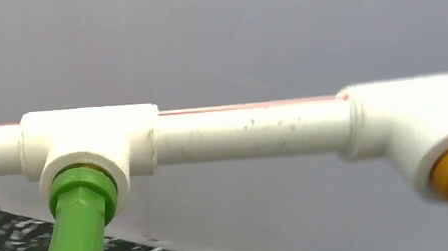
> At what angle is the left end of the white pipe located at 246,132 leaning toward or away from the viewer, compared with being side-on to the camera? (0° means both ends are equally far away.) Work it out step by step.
Ends: left 156,140; right 350,122
Axis, right to left (right, down, forward): x=-0.98, y=0.06, z=-0.20
Result: 15° toward
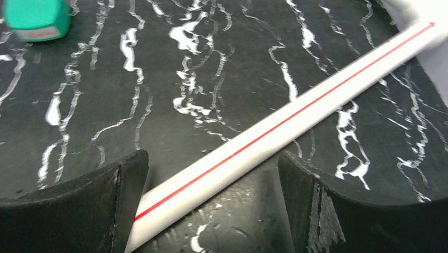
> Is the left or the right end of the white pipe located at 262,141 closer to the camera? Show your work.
Ends: right 436,25; left 117,238
Axis, left to right (right, down, forward): x=0.82, y=-0.50, z=0.27
Result: Left
